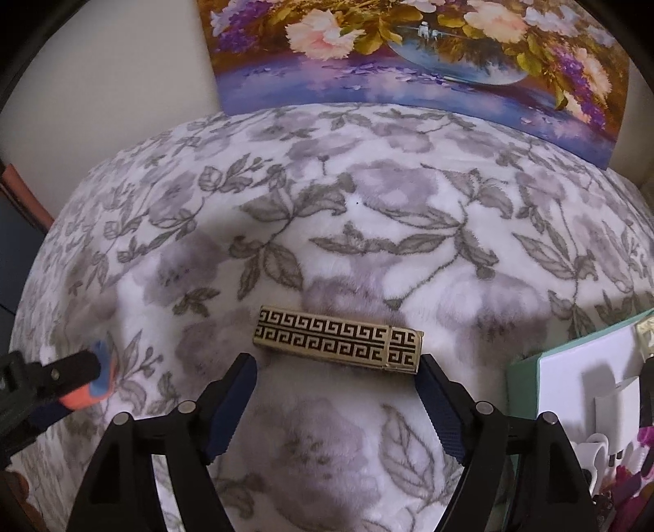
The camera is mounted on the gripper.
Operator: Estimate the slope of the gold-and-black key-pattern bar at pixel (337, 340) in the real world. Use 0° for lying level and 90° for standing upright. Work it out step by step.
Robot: Ends: left (255, 323); right (420, 355)
Axis, right to left (right, down, forward): x=-0.96, y=-0.13, z=0.24
Up: x=-0.13, y=-0.50, z=-0.86
Result: 0 degrees
